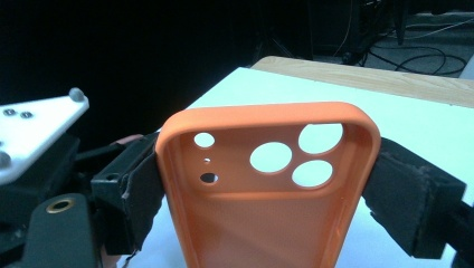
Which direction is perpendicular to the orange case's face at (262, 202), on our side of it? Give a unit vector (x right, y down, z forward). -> x=-0.02, y=0.42, z=-0.91
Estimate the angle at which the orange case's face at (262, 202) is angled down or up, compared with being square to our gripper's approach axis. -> Down by 7 degrees.
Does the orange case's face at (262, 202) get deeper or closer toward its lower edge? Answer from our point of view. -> Deeper.
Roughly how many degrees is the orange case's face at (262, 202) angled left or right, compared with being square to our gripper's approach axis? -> Left by 1 degree.
